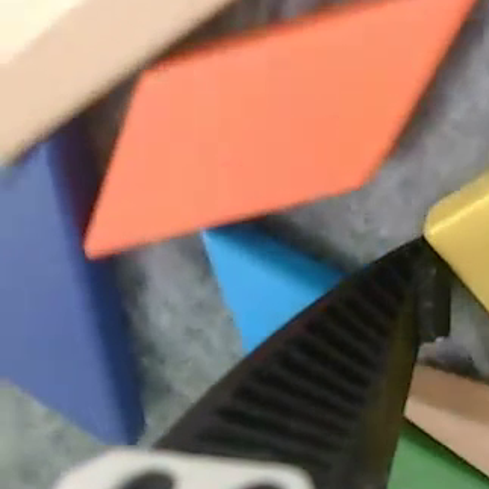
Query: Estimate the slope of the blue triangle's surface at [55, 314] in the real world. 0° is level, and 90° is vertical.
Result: 2 degrees
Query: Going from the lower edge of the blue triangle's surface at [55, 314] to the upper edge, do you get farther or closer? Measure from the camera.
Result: Closer
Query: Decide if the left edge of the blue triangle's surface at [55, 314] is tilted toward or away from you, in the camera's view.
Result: Away
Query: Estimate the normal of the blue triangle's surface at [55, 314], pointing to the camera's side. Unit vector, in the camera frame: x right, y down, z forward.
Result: [-0.30, 0.59, -0.75]
